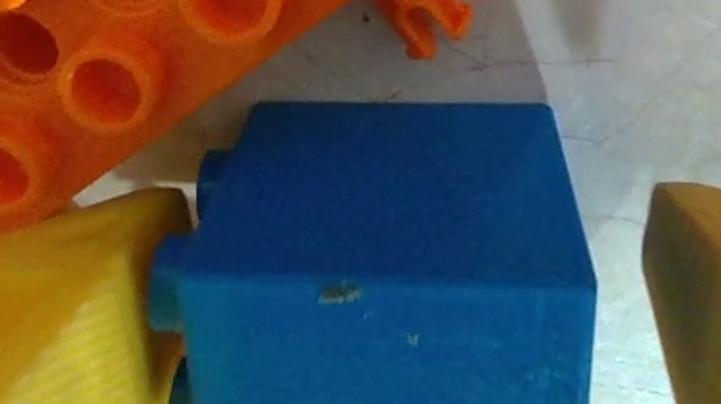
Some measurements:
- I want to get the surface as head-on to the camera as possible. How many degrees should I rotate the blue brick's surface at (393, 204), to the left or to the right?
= turn it right by 2°
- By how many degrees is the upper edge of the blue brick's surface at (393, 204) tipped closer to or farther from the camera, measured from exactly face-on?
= farther by 52°
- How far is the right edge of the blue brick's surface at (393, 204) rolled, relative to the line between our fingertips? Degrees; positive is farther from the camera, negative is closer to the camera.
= 0
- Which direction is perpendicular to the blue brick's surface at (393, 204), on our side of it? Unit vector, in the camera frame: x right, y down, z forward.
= (-0.04, -0.79, -0.61)
